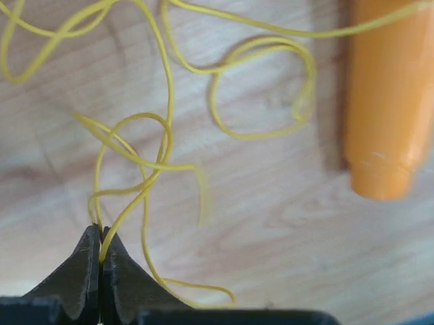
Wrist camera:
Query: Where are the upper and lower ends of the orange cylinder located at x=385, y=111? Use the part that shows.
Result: x=390, y=16 and x=381, y=199
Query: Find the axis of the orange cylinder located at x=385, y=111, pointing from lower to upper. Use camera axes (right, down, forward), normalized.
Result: (-0.24, -0.76, -0.60)
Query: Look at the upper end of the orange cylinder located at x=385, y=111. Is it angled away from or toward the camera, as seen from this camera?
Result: Toward
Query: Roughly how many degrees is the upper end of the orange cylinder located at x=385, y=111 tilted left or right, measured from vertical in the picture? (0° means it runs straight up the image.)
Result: Right by 3 degrees
